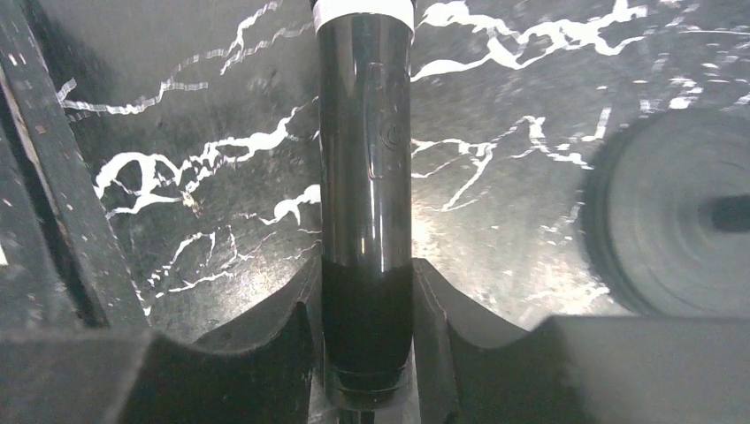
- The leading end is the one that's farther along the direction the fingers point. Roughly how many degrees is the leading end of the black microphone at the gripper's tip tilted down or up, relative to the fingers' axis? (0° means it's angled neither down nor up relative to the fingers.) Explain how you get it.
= Ends: upper (360, 0); lower (371, 410)
Axis, lower to upper (right, down, forward): (-0.03, -1.00, -0.01)
Fingers: (-0.01, -0.76, 0.65)
Result: 41° up
